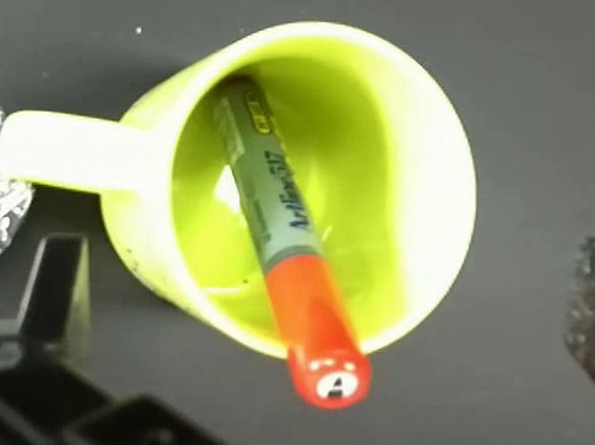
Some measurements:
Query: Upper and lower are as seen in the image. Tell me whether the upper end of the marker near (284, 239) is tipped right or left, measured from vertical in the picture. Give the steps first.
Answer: Ends: upper (227, 80); lower (343, 407)
Result: Left.
